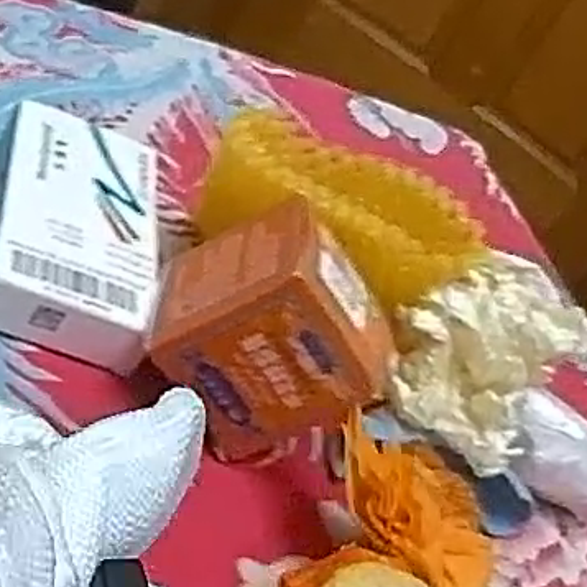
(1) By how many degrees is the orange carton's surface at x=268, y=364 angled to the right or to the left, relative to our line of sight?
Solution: 4 deg to the left
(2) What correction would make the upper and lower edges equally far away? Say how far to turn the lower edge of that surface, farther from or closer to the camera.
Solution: turn it 36 deg closer to the camera
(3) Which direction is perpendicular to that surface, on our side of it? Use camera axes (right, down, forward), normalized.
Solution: x=-0.03, y=0.53, z=-0.85
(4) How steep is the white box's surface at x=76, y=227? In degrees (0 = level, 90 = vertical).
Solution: 1 deg
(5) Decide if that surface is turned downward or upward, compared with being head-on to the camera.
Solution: upward
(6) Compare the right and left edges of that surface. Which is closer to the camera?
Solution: the left edge
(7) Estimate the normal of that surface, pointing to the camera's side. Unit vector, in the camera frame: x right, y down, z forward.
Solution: x=0.53, y=-0.65, z=-0.54
